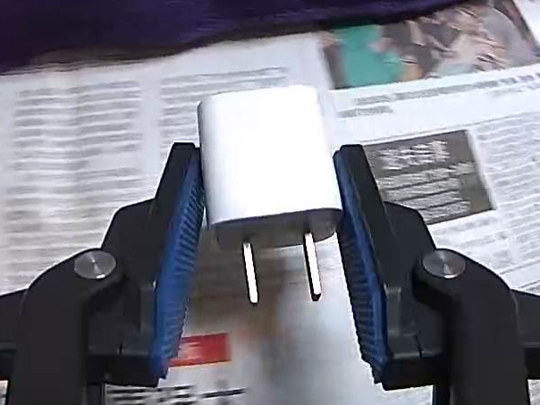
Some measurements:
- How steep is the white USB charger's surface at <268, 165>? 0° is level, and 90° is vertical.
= 3 degrees.
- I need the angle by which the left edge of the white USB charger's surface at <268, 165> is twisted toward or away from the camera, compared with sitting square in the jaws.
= Toward by 3 degrees.
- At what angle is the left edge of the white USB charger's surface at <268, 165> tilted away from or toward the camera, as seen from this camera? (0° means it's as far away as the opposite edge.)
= Toward by 5 degrees.
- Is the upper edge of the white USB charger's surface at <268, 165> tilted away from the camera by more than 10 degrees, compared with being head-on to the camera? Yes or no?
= Yes.
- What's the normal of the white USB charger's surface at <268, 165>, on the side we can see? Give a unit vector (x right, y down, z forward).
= (0.08, -0.32, -0.95)
